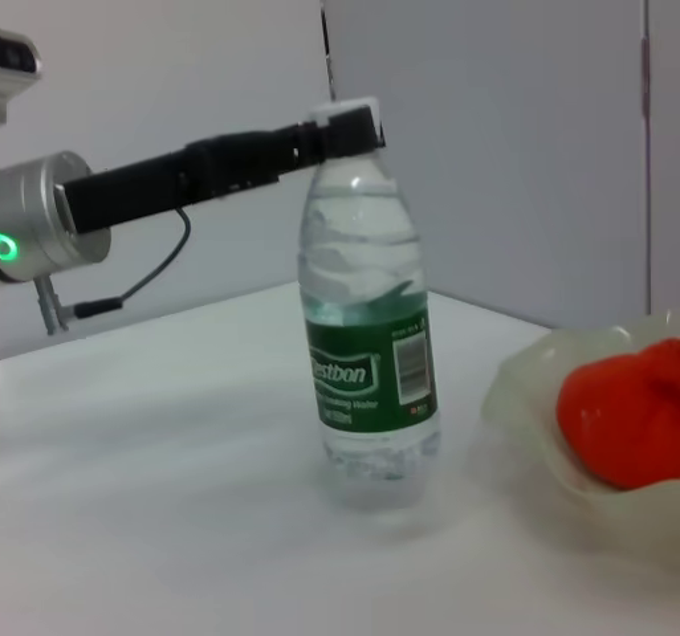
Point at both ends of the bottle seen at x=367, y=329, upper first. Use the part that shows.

x=346, y=152 and x=389, y=508

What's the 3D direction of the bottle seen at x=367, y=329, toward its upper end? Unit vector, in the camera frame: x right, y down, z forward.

(-0.12, -0.96, -0.26)

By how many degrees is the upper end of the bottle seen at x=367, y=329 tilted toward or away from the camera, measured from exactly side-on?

17 degrees toward the camera

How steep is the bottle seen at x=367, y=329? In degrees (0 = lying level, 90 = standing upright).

87 degrees

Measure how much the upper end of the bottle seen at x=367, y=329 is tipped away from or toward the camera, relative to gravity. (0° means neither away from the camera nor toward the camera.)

3 degrees away from the camera

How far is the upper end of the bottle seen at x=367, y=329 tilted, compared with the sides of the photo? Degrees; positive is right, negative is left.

-7

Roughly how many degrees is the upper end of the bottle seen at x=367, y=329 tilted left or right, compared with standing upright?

0 degrees

